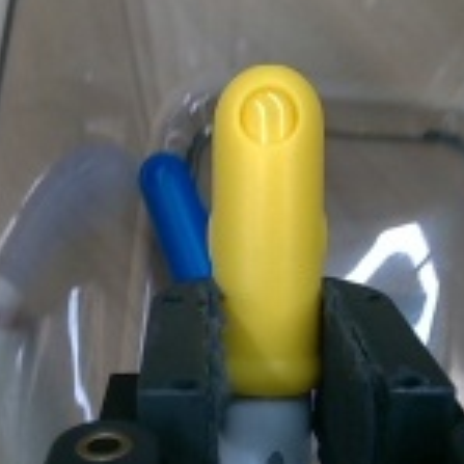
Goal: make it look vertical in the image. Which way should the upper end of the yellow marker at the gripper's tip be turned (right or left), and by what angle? Turn it 1° right.
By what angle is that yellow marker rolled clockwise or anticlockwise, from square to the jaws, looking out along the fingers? 1° anticlockwise.
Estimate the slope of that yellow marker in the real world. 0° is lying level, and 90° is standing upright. 13°.
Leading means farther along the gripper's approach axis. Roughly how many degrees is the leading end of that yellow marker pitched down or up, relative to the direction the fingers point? 71° up.
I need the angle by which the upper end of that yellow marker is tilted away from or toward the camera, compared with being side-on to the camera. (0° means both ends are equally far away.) 6° away from the camera.
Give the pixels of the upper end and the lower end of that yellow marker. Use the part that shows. (267, 66) and (271, 397)
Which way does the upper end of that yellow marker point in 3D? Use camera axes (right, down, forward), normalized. (-0.01, -0.99, 0.10)
